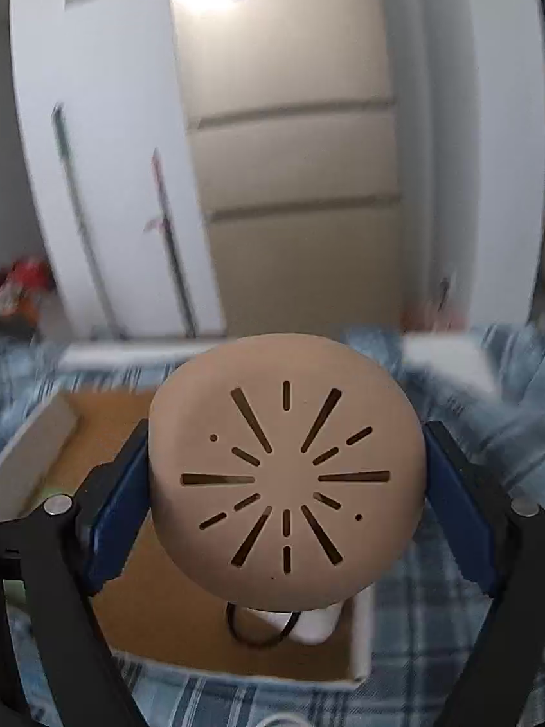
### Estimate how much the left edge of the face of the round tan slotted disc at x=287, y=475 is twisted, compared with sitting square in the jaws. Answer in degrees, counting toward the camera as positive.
3

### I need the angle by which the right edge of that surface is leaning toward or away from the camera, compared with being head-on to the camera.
Away by 3°.

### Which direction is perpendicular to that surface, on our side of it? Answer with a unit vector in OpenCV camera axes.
[0.02, -0.18, -0.98]

